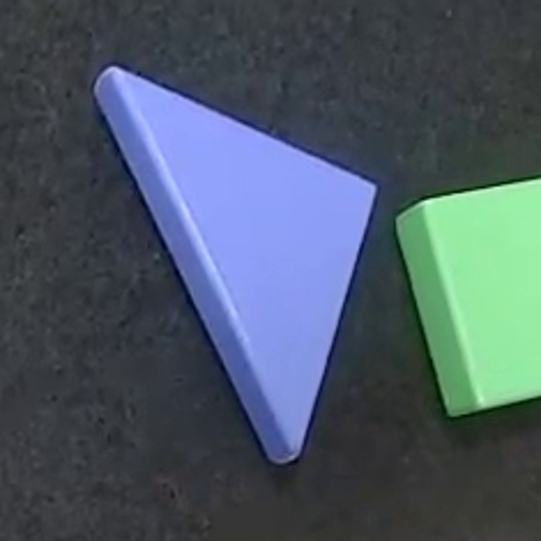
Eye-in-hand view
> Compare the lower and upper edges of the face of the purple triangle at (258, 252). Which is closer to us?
Lower.
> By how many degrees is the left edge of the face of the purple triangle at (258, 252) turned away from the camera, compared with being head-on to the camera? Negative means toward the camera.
-30
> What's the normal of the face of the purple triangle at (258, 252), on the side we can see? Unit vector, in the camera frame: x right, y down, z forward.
x=0.48, y=-0.31, z=-0.82
